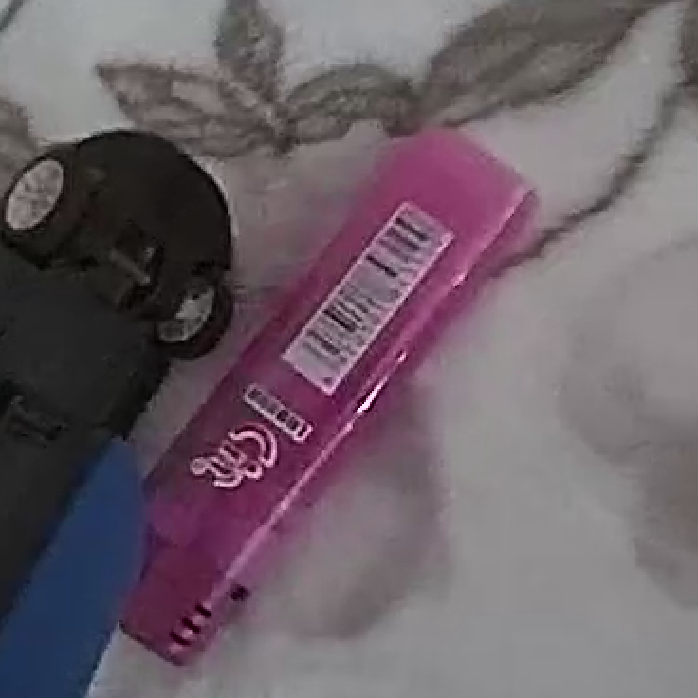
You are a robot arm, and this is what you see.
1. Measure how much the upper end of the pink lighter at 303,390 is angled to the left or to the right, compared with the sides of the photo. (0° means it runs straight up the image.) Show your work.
Ends: upper 476,144; lower 130,635
Result: 35 degrees right.
